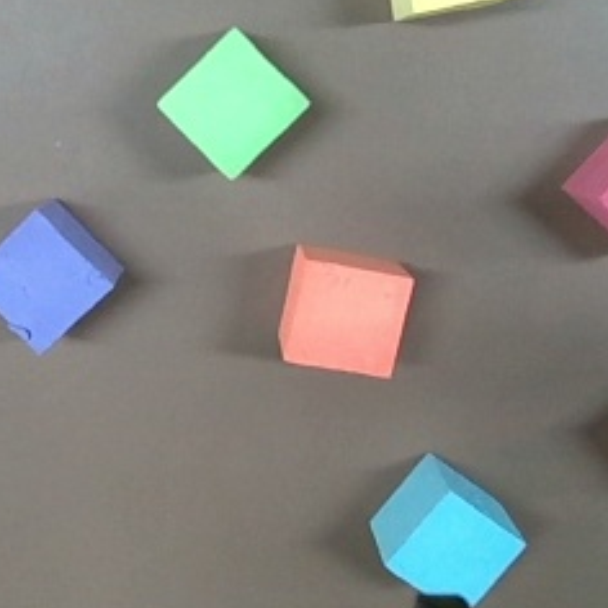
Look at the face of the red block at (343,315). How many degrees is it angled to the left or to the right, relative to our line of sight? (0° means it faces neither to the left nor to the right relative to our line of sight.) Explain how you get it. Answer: Normal (right, down, forward): x=0.09, y=0.21, z=-0.97
Result: 8° to the right
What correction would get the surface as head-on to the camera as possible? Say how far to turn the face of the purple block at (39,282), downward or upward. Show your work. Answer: Normal (right, down, forward): x=0.09, y=0.22, z=-0.97
Result: turn it 11° upward
